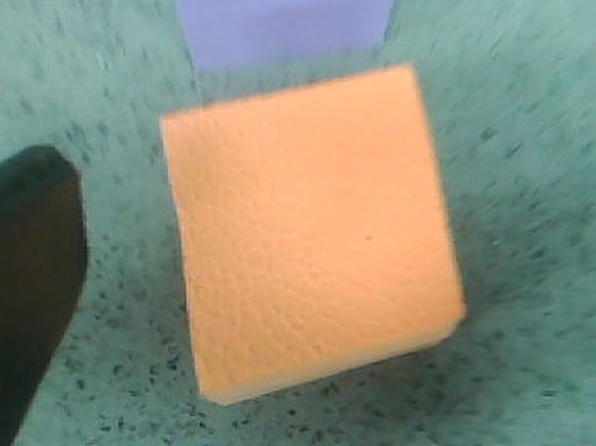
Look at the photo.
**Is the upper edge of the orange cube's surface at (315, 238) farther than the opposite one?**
Yes.

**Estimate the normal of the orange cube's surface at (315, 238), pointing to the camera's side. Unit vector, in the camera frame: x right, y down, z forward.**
(-0.02, -0.19, -0.98)

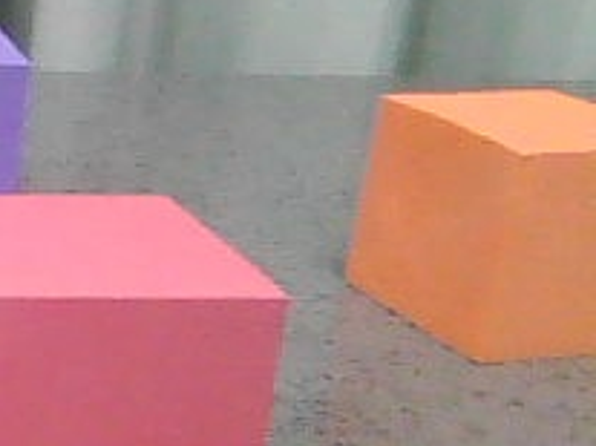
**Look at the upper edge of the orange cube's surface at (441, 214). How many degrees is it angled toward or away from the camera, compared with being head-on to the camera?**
Toward by 5 degrees.

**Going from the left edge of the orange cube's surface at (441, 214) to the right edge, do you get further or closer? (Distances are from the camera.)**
Closer.

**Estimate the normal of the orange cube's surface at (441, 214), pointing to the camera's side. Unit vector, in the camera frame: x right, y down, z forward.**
(-0.83, 0.06, -0.55)

